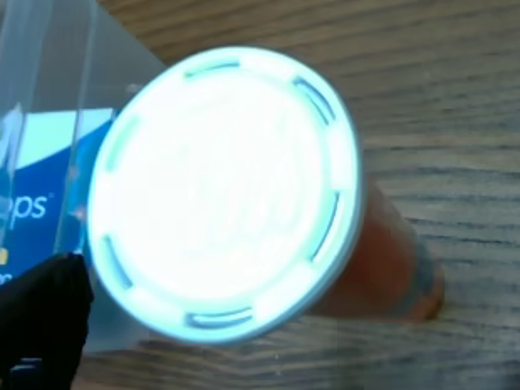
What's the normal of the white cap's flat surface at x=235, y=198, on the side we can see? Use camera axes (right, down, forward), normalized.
(-0.37, -0.16, -0.92)

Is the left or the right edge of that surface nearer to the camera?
Right.

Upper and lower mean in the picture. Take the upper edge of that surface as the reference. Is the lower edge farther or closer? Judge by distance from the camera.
Closer.

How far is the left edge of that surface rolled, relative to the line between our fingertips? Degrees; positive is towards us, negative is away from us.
-17

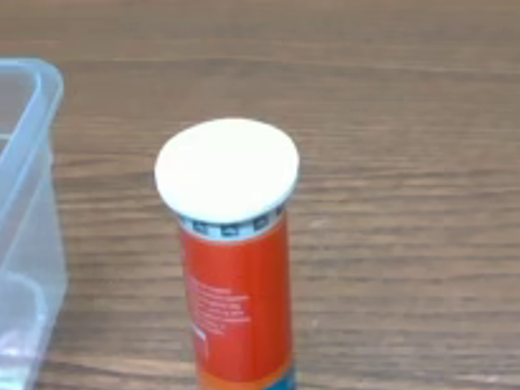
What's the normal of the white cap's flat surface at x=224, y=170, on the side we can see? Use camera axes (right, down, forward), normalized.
(-0.05, -0.69, -0.72)

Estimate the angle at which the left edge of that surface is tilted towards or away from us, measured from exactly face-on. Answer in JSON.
{"direction": "away", "degrees": 6}

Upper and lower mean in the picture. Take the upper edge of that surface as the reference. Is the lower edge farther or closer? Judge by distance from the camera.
Closer.

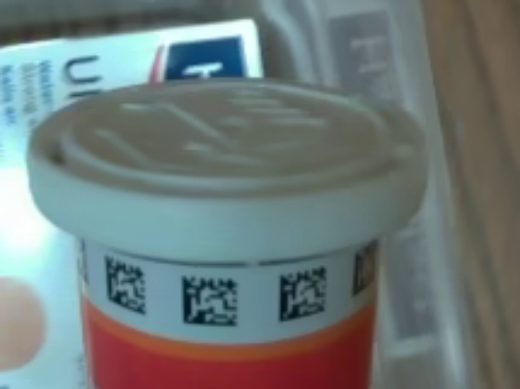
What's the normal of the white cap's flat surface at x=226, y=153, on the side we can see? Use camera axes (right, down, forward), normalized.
(0.03, -0.89, -0.46)

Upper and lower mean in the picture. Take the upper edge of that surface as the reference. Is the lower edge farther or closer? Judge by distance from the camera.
Closer.

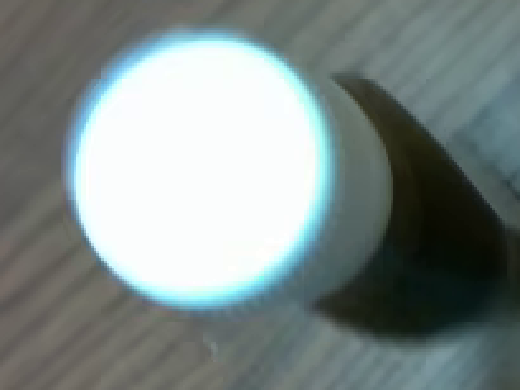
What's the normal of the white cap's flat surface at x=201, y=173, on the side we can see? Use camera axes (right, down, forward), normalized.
(-0.44, 0.00, -0.90)

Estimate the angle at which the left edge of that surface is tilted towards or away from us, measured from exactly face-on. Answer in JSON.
{"direction": "away", "degrees": 29}

